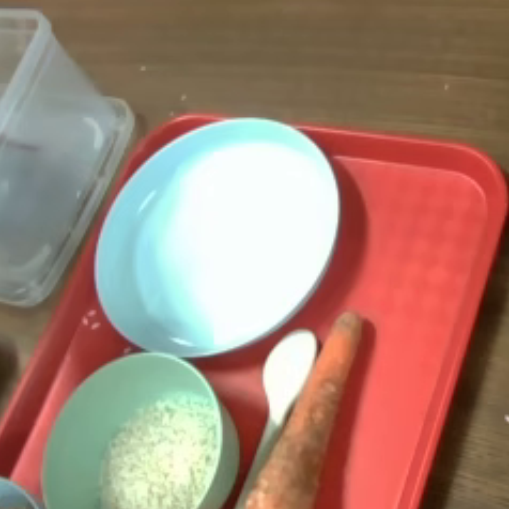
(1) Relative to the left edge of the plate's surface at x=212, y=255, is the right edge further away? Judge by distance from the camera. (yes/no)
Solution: no
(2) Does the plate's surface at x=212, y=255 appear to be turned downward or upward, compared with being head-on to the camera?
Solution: up
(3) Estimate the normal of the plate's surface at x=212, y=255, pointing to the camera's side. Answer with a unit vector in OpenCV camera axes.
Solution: x=-0.45, y=-0.43, z=-0.79
